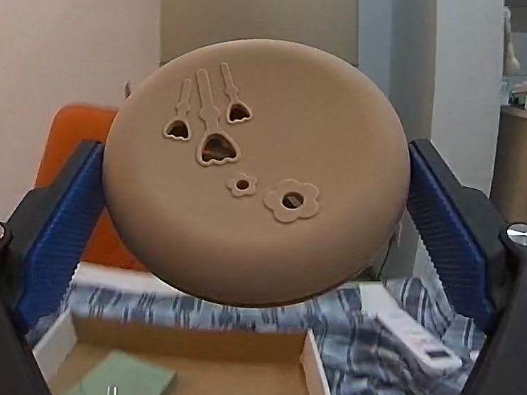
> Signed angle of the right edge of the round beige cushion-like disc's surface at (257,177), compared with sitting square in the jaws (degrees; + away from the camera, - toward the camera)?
-3
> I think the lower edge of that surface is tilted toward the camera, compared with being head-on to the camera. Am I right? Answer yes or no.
yes
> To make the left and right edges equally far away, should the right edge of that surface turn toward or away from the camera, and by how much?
turn it 3° away from the camera
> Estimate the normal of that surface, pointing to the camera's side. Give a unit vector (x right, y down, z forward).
x=-0.03, y=-0.48, z=-0.88
